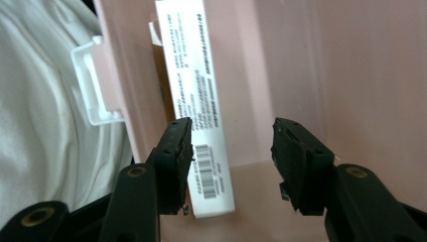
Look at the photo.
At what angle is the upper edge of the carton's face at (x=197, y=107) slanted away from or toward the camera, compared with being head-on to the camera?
Toward by 5°

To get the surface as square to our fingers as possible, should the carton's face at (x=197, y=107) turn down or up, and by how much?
Turn it down by 9°

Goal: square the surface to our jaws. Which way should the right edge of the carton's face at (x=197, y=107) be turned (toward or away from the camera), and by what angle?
Turn it away from the camera by 2°

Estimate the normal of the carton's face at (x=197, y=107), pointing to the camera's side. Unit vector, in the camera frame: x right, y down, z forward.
(-0.03, 0.15, -0.99)

